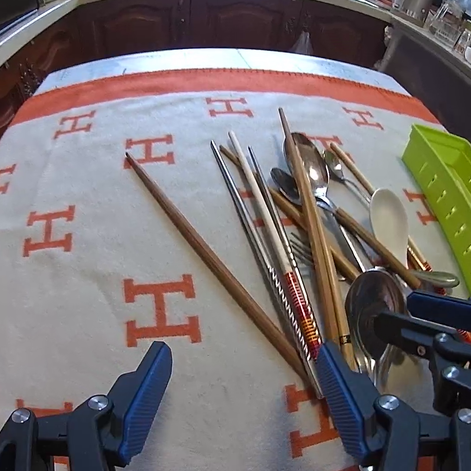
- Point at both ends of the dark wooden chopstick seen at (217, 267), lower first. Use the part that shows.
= (312, 379) and (126, 153)
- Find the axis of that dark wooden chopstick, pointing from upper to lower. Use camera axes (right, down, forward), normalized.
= [0.62, 0.68, -0.39]
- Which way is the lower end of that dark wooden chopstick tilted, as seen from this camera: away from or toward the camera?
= Toward the camera
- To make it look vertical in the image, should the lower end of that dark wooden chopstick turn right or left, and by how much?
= Turn it left by 39 deg
